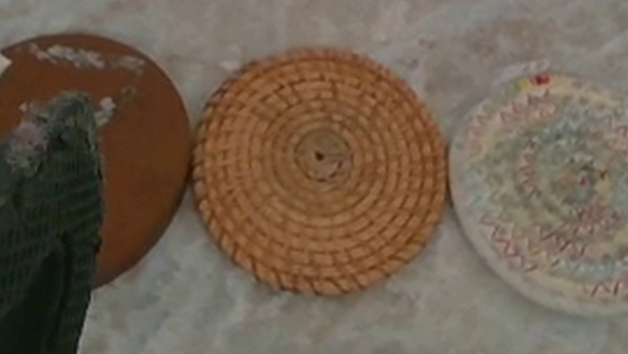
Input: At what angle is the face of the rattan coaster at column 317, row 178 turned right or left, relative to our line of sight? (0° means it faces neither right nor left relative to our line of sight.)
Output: 6 deg right
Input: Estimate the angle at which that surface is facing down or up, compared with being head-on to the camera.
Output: 26 deg up
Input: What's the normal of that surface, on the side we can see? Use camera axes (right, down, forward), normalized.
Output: [0.10, -0.43, -0.90]
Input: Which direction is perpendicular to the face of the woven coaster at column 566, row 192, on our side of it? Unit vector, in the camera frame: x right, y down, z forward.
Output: [0.07, -0.44, -0.90]
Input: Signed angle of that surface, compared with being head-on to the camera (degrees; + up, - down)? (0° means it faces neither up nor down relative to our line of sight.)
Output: 27
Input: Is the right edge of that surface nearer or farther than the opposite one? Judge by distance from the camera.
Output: Farther
